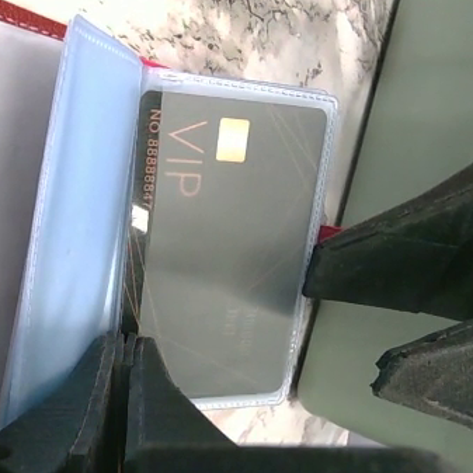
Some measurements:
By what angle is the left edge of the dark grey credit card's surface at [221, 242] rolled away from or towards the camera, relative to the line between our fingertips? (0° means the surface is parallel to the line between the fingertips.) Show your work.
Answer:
Normal (right, down, forward): [0.53, 0.24, -0.82]
Line between the fingertips: [0.99, 0.00, 0.16]
Result: 23 degrees towards.
